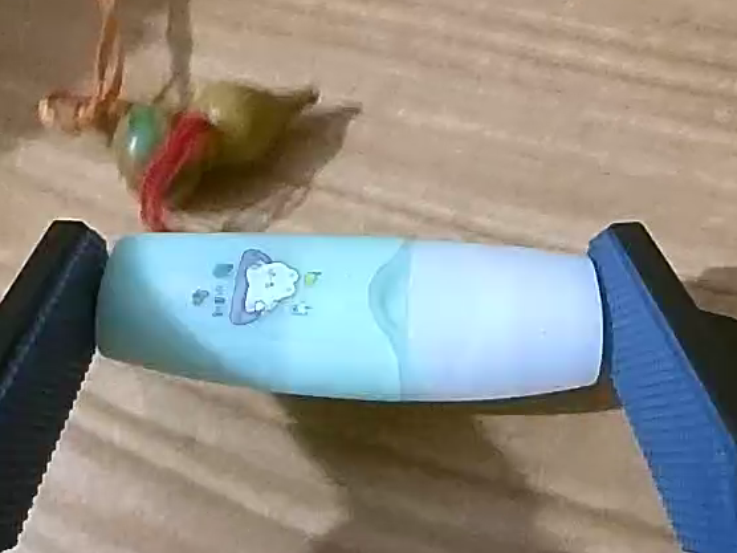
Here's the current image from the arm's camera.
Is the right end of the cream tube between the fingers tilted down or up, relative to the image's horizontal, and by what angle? down by 5 degrees
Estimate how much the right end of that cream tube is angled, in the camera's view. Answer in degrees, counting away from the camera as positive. -5
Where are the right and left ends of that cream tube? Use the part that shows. x=604, y=331 and x=100, y=290
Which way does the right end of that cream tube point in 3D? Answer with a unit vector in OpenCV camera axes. [0.99, 0.08, -0.07]
